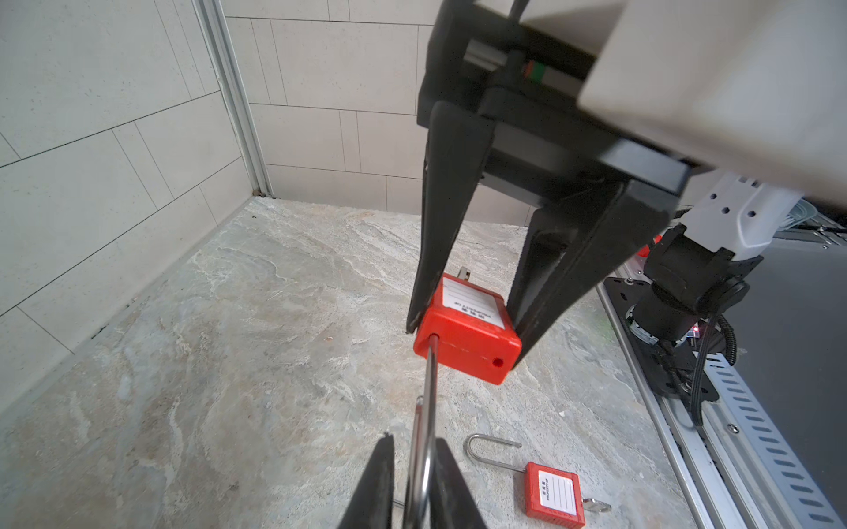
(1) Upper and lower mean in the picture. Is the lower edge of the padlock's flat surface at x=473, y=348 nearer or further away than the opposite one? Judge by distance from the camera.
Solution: further away
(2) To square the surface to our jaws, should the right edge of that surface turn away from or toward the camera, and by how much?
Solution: turn it 7 degrees away from the camera
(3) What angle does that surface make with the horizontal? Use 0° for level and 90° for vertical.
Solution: 71 degrees
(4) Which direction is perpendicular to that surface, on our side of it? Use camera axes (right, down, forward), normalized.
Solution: [-0.07, 0.33, -0.94]
